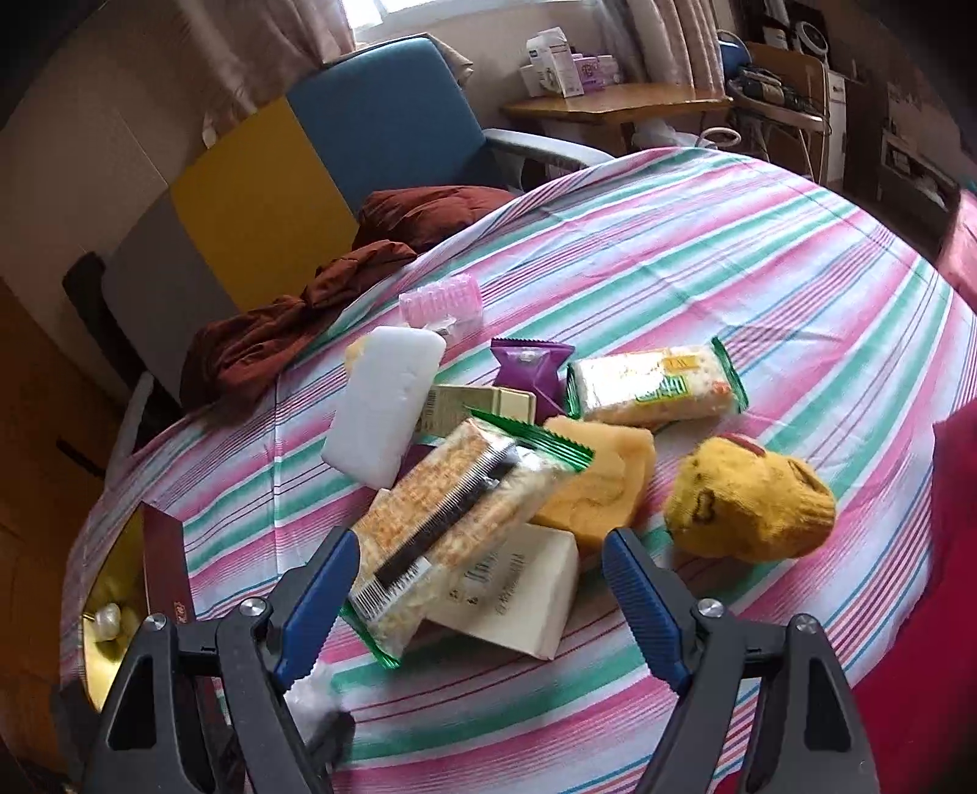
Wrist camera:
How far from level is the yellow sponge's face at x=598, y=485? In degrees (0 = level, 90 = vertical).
10°

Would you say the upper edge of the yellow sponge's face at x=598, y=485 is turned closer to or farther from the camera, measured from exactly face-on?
Farther

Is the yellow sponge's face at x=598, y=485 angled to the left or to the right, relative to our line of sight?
Left

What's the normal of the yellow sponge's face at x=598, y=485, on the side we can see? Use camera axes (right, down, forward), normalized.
(-0.43, -0.50, -0.75)

